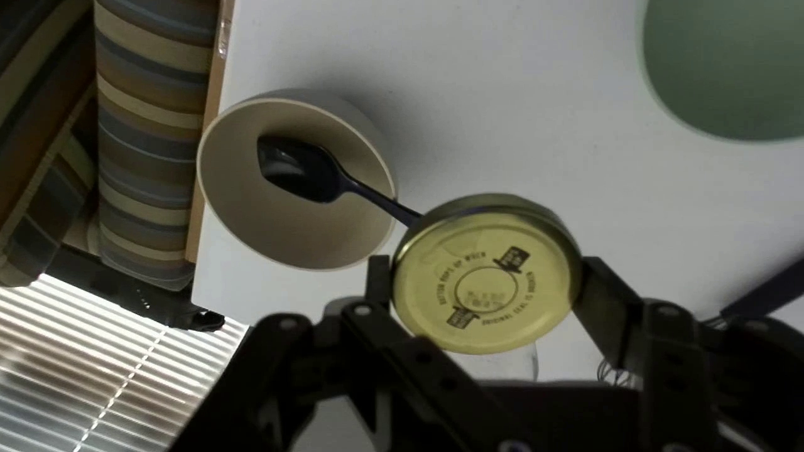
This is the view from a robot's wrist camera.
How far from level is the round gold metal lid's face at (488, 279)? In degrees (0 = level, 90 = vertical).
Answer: 14°
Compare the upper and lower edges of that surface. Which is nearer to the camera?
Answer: Upper
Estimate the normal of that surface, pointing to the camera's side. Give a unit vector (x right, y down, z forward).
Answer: x=-0.01, y=0.44, z=-0.90
